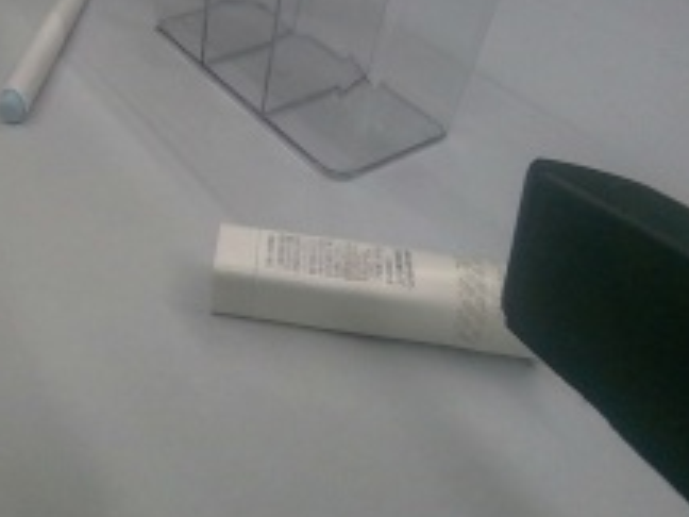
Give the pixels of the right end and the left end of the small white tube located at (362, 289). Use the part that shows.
(534, 314) and (213, 267)
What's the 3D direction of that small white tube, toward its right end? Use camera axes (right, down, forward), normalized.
x=0.99, y=0.12, z=0.11
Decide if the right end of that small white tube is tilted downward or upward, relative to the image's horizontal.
downward
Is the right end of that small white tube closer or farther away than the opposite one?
farther away
